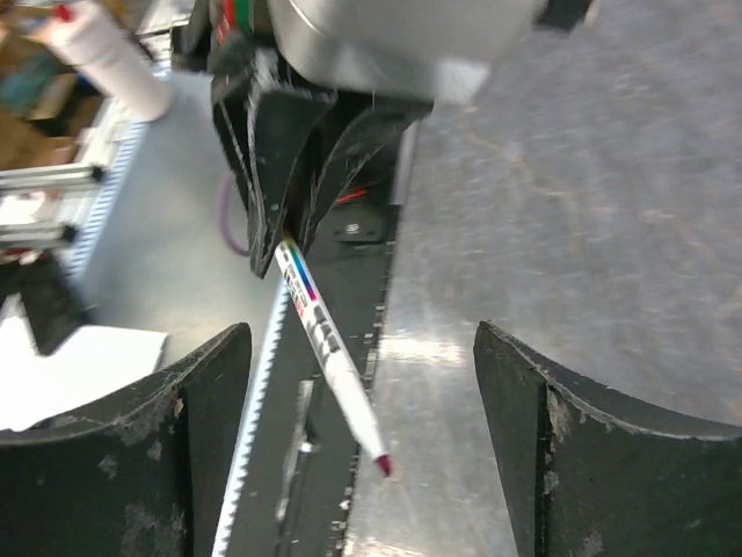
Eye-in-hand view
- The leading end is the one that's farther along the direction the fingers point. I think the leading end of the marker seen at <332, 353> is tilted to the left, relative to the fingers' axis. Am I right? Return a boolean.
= true
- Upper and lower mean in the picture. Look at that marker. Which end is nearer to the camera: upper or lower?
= the lower end
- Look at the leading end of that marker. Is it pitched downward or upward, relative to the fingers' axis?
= downward
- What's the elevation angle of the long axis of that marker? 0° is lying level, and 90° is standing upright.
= 18°
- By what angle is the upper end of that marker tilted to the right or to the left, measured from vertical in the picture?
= 24° to the left
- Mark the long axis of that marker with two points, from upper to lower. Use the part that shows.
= <280, 237> and <386, 476>
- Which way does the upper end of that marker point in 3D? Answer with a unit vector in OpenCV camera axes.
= (-0.37, -0.56, 0.74)
